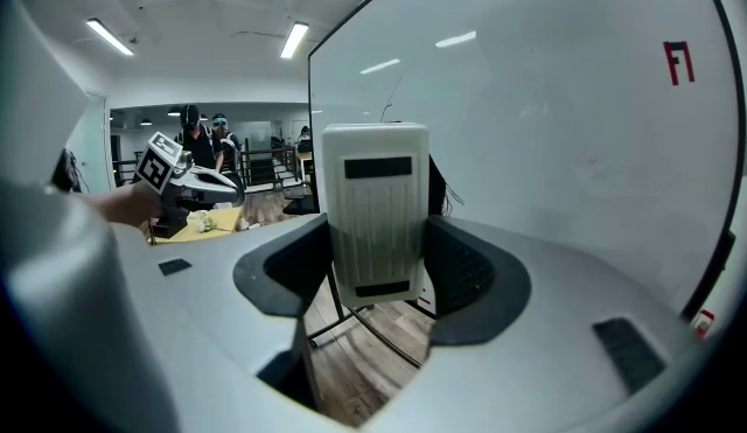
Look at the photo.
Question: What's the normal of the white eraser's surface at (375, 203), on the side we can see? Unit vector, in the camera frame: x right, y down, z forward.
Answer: (0.08, 0.48, -0.87)

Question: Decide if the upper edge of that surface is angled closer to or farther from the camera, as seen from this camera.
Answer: closer to the camera

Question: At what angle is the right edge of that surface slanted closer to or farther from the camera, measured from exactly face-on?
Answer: farther from the camera by 6 deg

